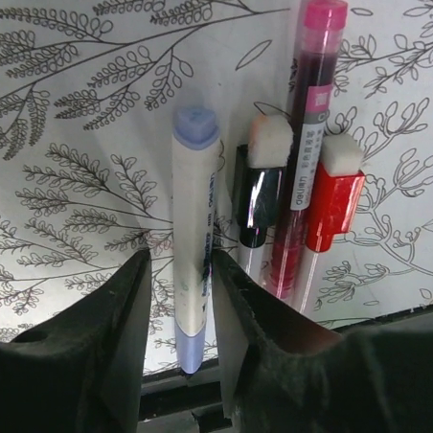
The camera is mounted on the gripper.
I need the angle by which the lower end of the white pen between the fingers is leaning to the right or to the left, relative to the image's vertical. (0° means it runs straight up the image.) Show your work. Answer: Ends: lower 189,373; upper 194,107
Result: 1 degree left
